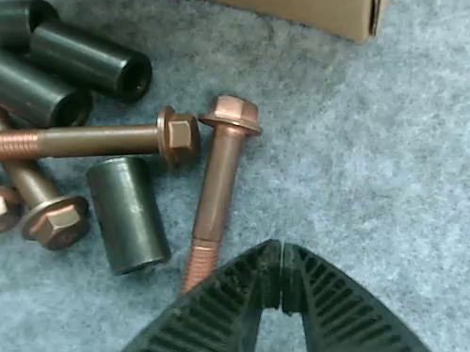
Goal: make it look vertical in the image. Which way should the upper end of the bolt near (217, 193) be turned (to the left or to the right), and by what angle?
Turn it left by 13°

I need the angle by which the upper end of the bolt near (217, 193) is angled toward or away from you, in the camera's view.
Toward by 3°

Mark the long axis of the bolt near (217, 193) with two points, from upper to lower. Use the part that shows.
(238, 97) and (194, 293)

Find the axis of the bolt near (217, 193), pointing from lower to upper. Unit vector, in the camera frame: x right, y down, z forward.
x=0.21, y=-0.98, z=0.00

